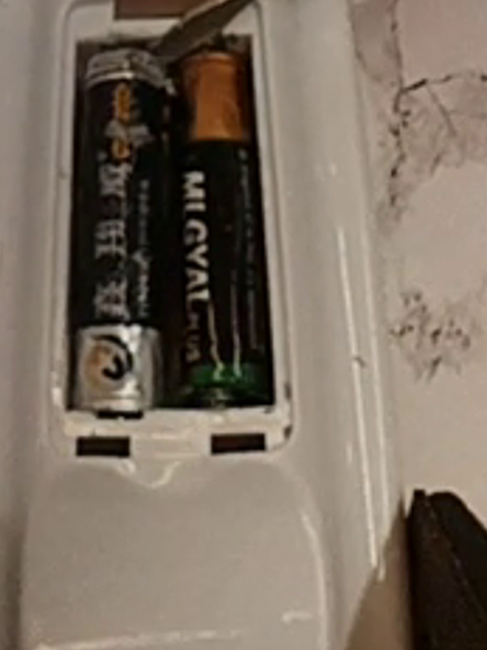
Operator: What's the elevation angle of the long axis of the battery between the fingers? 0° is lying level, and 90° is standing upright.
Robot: 6 degrees
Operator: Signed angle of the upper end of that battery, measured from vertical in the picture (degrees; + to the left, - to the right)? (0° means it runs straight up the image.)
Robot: 3
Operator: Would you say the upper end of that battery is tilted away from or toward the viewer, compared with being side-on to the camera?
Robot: away
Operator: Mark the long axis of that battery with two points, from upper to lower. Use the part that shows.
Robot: (213, 51) and (230, 405)
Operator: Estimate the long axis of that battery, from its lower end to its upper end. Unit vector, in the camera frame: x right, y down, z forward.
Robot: (-0.05, -0.96, 0.29)
